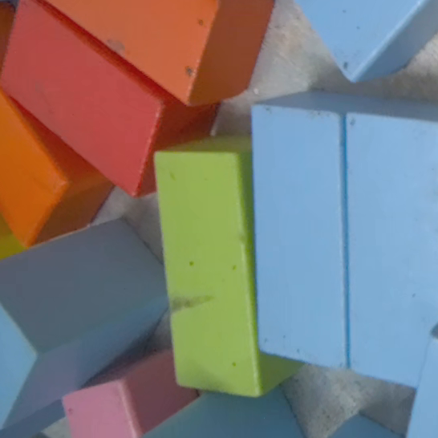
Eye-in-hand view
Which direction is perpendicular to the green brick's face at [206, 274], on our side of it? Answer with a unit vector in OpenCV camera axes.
(-0.80, 0.30, -0.53)
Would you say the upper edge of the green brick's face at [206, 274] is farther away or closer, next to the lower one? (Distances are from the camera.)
closer
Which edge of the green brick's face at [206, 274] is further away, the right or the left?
the left edge
